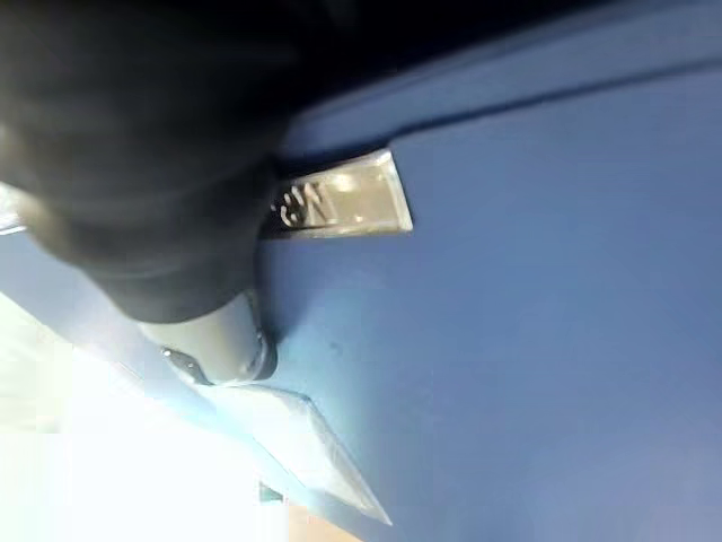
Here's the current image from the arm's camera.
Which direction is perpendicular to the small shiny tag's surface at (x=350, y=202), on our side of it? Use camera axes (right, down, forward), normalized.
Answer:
x=-0.46, y=0.57, z=-0.69
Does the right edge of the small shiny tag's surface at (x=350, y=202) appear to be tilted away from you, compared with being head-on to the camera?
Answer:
No
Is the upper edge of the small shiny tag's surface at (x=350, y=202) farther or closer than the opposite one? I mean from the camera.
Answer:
Closer
